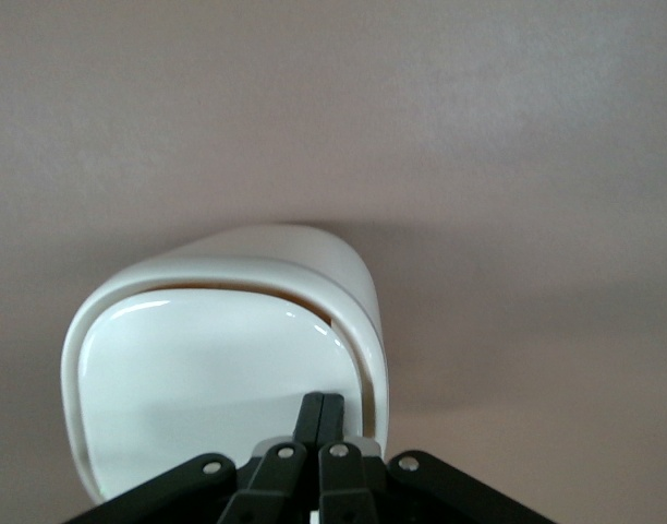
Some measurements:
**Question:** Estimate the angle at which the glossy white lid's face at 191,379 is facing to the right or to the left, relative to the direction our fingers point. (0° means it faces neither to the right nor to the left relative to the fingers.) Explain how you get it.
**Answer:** Normal (right, down, forward): (-0.12, 0.25, -0.96)
Fingers: (0.05, -0.13, 0.99)
Result: To the left by 4°

